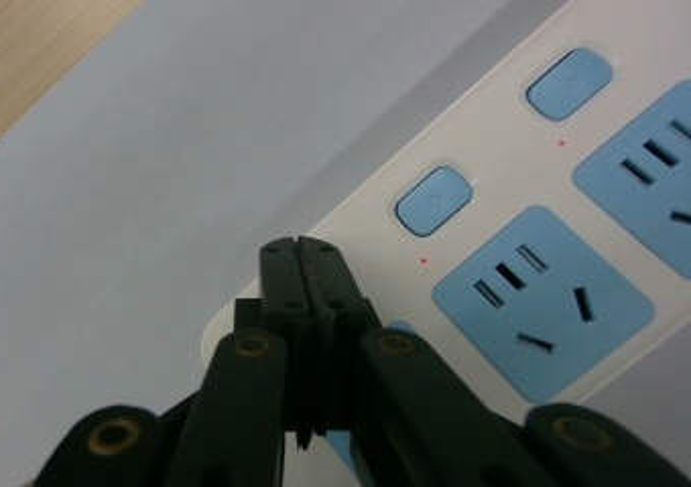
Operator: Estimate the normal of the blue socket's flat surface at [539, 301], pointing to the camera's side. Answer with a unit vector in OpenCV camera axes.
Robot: (-0.07, -0.13, -0.99)
